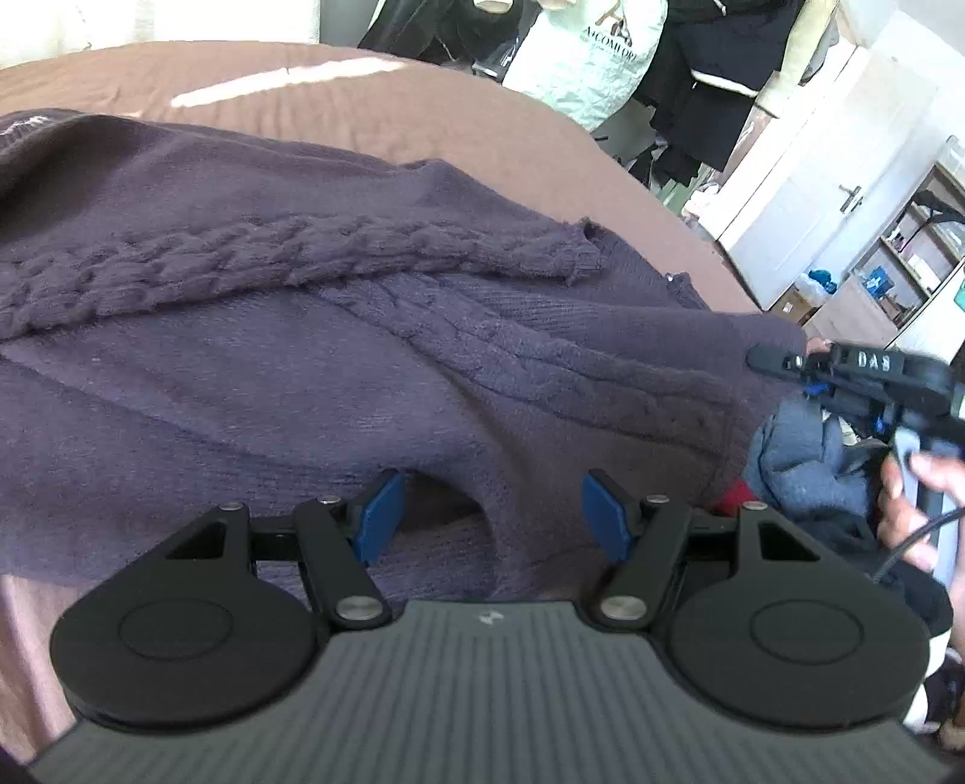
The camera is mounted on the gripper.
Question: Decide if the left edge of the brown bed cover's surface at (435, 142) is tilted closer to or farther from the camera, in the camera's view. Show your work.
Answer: Normal (right, down, forward): x=0.39, y=-0.58, z=-0.72
Result: Closer to the camera

